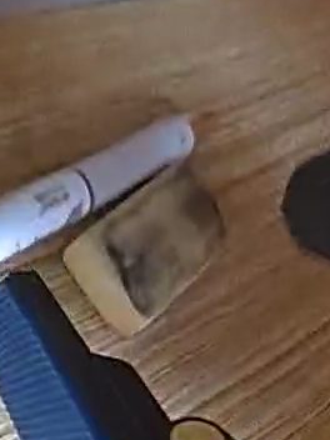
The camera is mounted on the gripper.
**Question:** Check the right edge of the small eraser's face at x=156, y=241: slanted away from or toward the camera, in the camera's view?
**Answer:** away

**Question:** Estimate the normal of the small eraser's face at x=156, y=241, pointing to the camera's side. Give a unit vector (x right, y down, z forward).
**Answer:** [0.56, -0.40, -0.72]

